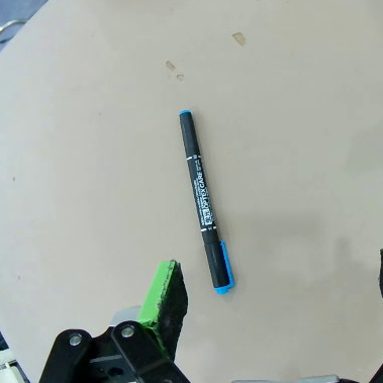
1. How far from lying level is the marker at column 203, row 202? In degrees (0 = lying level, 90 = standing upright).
0°.
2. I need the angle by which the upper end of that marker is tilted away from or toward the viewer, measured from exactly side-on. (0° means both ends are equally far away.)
Away from the viewer by 4°.
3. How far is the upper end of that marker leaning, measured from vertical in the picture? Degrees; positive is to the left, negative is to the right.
13
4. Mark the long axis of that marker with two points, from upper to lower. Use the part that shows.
column 183, row 110 and column 226, row 293
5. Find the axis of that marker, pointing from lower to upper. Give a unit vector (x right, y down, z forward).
[-0.22, -0.97, 0.10]
